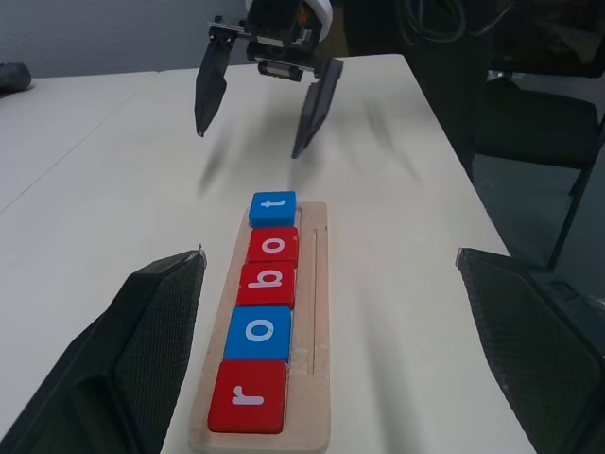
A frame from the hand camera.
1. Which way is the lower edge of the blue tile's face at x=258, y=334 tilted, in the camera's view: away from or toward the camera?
Toward.
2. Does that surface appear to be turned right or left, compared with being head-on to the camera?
Left.
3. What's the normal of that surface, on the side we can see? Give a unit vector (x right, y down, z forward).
x=-0.07, y=-0.78, z=-0.63
